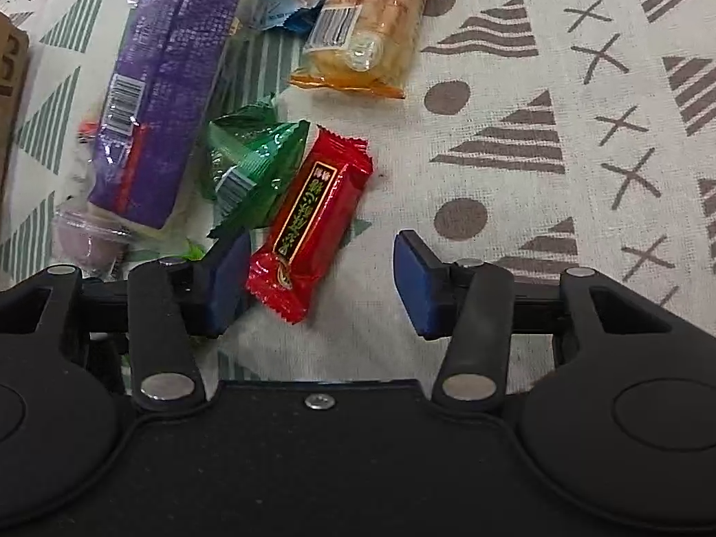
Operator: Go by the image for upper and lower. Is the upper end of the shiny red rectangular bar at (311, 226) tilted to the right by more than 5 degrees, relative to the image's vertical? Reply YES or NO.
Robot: YES
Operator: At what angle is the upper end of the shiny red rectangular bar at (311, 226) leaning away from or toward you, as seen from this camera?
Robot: Toward me by 5 degrees
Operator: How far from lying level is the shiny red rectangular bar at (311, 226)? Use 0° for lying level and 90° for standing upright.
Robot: 5 degrees
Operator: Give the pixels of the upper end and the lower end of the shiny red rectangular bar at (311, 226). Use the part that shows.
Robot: (351, 136) and (269, 314)
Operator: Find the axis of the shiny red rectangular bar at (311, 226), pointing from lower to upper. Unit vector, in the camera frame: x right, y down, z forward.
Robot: x=0.41, y=-0.90, z=-0.12
